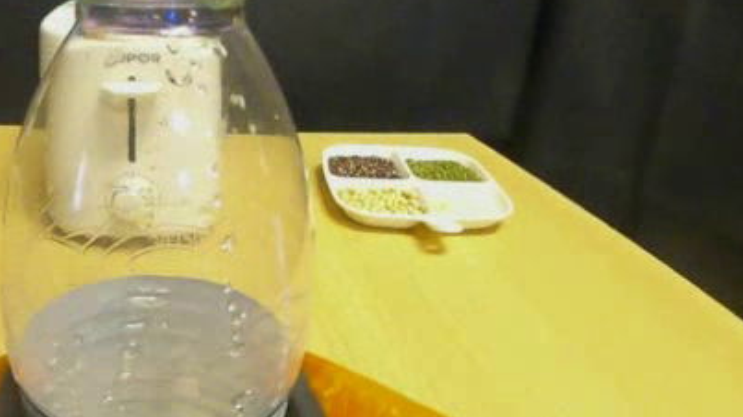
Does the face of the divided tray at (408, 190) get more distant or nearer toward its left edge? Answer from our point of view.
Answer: Nearer
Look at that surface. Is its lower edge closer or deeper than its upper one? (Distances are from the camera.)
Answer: Closer
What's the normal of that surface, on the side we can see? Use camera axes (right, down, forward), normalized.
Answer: x=0.17, y=-0.87, z=-0.46
